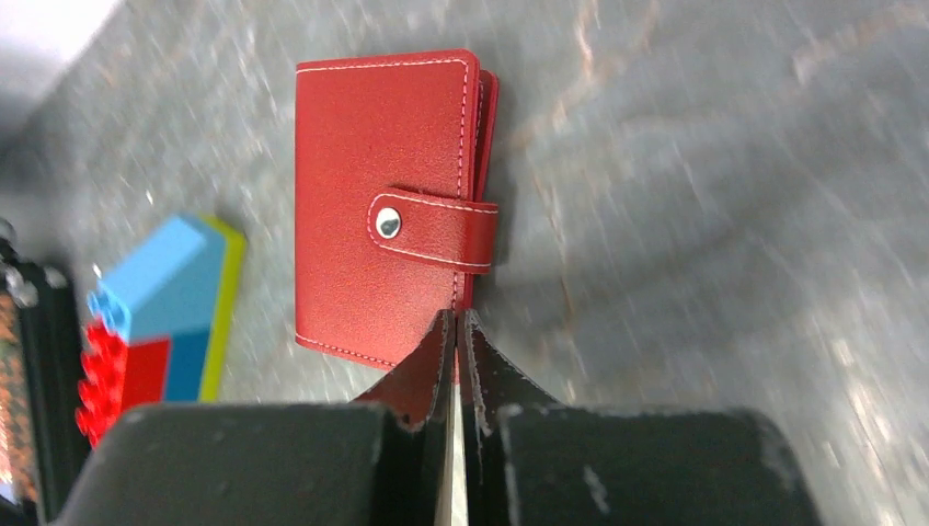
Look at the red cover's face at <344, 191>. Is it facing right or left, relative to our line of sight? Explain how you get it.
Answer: Normal (right, down, forward): x=-0.51, y=0.12, z=-0.85
Result: Left
